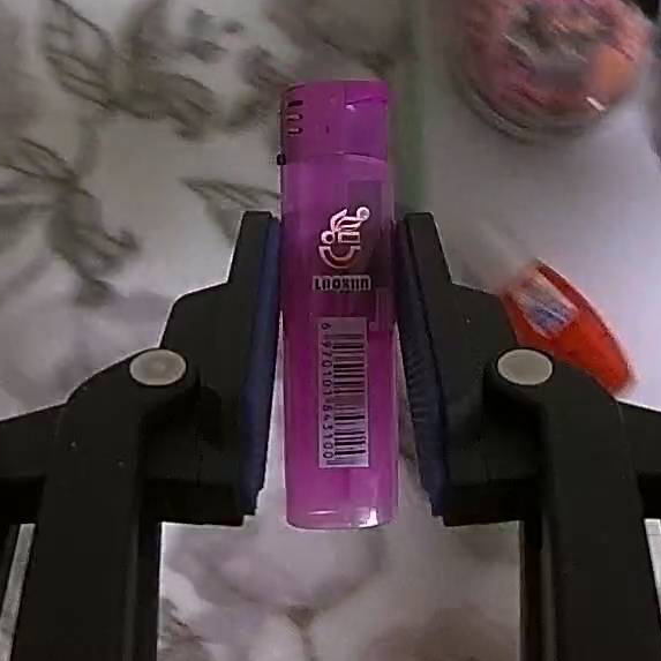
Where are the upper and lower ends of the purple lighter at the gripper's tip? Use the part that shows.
331,81 and 338,528
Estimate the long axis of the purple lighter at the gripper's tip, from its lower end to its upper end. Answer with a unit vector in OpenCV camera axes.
(-0.02, -0.99, -0.12)
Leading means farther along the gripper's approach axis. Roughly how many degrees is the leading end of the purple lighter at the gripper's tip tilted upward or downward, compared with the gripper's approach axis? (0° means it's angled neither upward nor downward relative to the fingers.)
Up by 59°
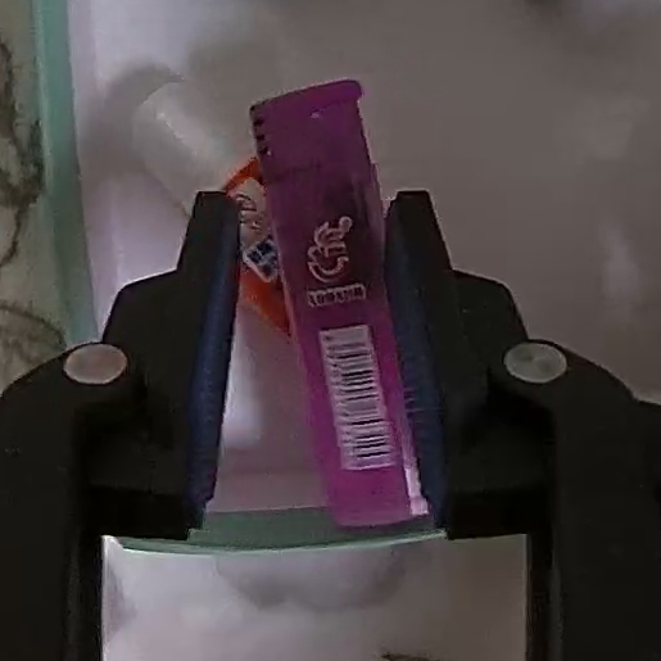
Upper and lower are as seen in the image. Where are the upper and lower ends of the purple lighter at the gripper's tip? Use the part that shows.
299,88 and 379,528
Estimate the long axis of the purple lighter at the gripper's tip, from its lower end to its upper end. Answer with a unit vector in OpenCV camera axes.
(-0.18, -0.98, -0.05)
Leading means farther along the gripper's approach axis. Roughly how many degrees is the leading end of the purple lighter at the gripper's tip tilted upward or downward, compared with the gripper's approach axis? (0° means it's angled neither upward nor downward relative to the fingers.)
Up by 54°
